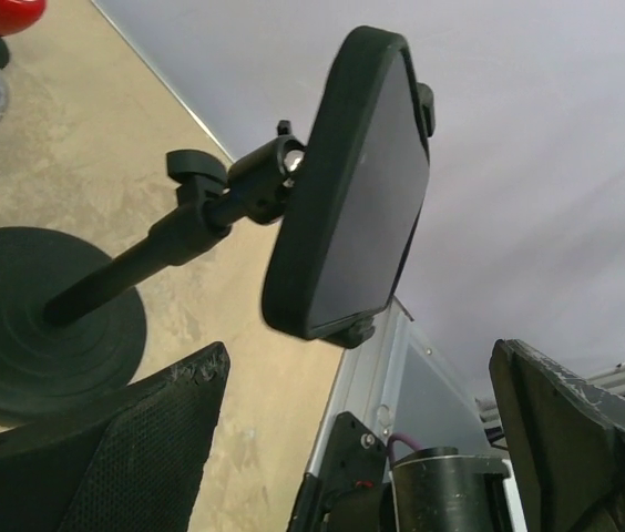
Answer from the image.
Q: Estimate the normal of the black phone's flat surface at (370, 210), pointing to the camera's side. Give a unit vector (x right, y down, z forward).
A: [0.91, 0.30, -0.29]
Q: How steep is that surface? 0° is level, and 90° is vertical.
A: 45°
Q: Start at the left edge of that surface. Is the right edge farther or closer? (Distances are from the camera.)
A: Farther
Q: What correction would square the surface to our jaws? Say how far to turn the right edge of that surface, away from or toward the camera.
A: Turn it toward the camera by 71°
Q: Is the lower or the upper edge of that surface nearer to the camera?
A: Upper
